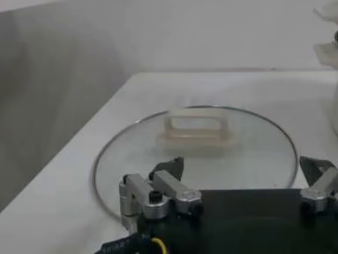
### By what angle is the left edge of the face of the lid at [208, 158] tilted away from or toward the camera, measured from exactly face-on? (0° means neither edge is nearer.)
6° away from the camera

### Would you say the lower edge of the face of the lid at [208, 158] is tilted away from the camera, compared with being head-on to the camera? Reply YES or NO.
NO

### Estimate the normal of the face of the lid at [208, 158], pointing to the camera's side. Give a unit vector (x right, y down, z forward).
(-0.12, -0.85, -0.51)

